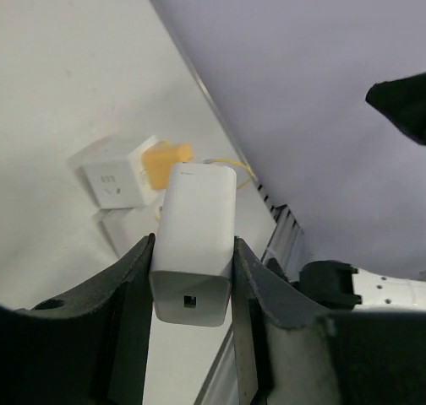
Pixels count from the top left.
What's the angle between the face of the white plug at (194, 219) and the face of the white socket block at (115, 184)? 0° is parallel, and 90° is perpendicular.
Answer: 72°
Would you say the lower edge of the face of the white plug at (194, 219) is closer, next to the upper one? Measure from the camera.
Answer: yes
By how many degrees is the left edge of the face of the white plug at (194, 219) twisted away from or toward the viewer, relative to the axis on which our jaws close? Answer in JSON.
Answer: {"direction": "toward", "degrees": 3}
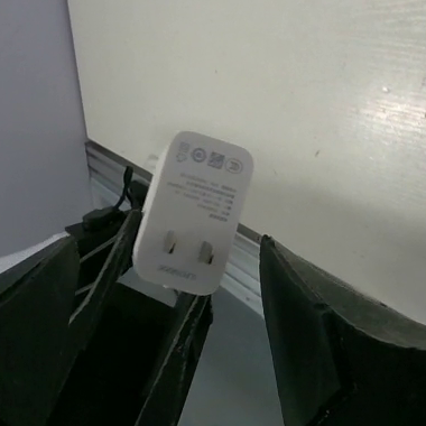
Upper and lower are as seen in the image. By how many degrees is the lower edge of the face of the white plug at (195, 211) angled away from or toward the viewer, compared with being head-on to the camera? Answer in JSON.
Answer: {"direction": "away", "degrees": 2}
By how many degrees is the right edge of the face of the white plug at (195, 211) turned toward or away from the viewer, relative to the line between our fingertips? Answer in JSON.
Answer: {"direction": "away", "degrees": 2}
